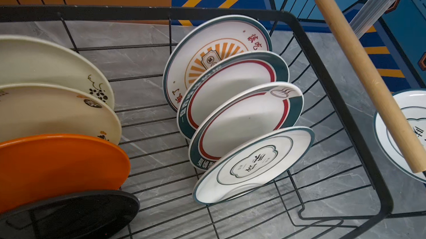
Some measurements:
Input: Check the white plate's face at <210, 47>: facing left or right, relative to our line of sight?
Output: Right.
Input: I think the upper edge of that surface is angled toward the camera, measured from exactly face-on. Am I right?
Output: Yes.
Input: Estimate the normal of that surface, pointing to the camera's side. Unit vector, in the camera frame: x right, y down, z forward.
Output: (0.33, 0.81, -0.49)
